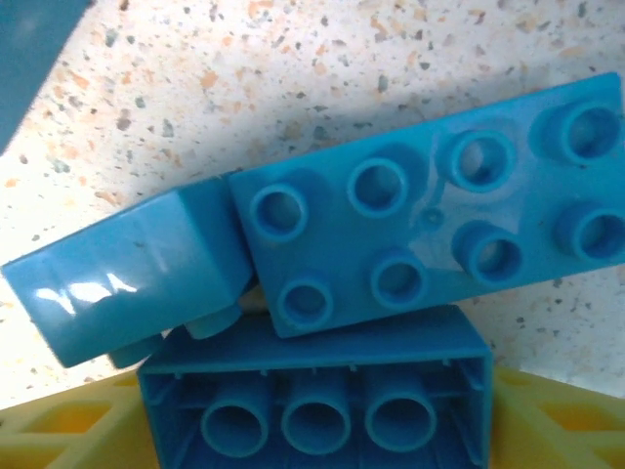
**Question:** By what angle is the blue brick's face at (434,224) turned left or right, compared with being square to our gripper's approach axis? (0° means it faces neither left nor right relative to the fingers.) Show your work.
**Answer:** Normal (right, down, forward): (-0.06, 0.23, -0.97)
Fingers: (0.01, -0.43, 0.90)
Result: 3° left.

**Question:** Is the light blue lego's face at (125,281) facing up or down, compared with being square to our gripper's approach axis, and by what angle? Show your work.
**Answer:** Normal (right, down, forward): (-0.05, 0.24, -0.97)
Fingers: (0.01, -0.43, 0.90)
Result: 12° up.

